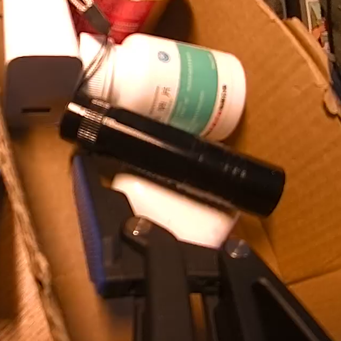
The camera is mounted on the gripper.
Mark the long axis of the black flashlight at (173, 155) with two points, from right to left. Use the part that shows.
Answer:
(281, 196) and (64, 111)
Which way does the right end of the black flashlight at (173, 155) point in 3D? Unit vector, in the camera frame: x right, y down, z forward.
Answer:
x=0.92, y=0.37, z=0.11
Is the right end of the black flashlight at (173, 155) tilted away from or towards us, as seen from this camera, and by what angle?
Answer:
away from us by 7 degrees
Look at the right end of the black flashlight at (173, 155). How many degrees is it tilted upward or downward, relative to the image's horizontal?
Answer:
downward by 21 degrees
